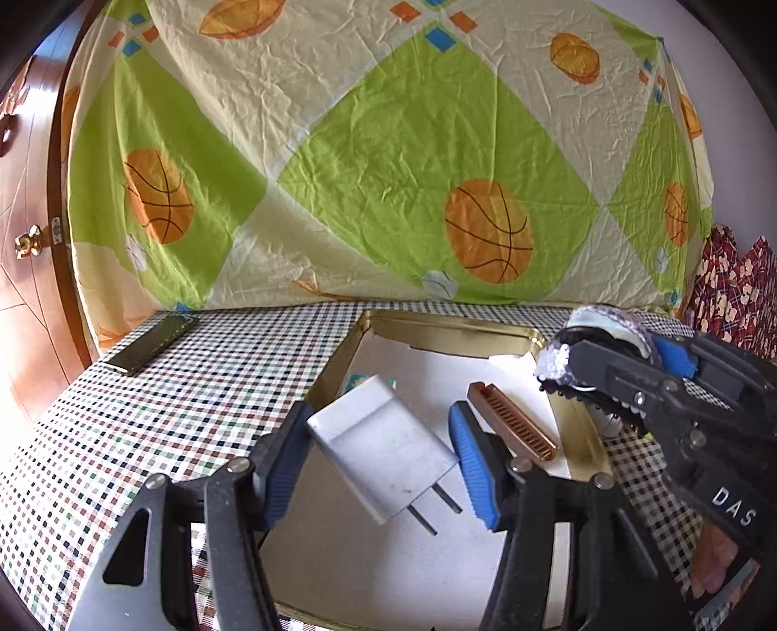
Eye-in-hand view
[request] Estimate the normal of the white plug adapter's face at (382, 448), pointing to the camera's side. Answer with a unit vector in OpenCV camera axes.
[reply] (0.03, -0.62, -0.79)
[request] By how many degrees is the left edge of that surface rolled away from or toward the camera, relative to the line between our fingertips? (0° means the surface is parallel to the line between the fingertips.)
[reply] 0 degrees
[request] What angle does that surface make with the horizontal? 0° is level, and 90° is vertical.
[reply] 29 degrees
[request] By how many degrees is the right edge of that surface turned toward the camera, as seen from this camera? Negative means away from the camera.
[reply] -1
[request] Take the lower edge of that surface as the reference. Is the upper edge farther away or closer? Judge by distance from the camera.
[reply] farther away
